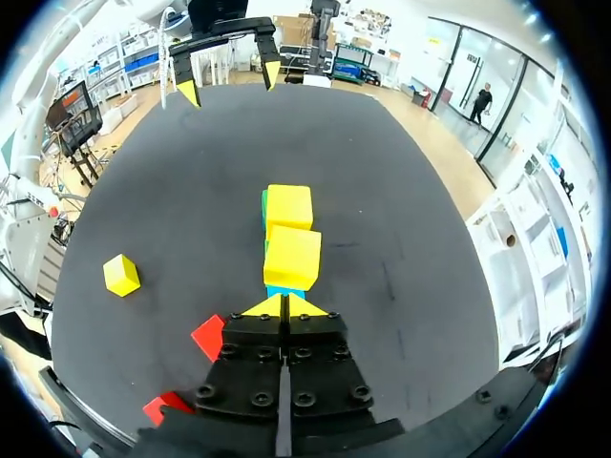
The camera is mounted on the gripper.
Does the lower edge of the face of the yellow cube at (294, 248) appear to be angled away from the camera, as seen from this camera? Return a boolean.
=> False
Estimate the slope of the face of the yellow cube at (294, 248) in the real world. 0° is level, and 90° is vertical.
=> 2°.
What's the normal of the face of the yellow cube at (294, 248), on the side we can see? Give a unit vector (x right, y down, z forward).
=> [0.13, -0.51, -0.85]
